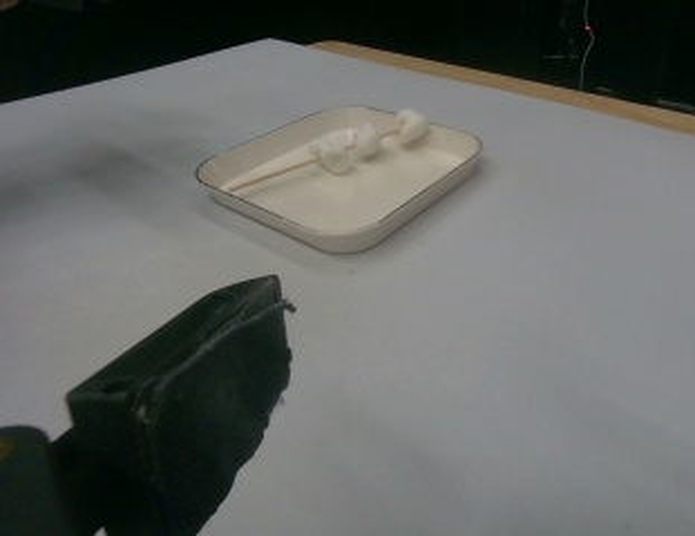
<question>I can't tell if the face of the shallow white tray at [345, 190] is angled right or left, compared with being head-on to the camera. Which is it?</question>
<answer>Left</answer>
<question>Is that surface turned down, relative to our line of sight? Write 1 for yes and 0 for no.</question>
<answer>0</answer>
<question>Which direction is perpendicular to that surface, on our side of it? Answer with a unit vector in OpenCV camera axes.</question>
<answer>x=-0.16, y=-0.78, z=-0.61</answer>
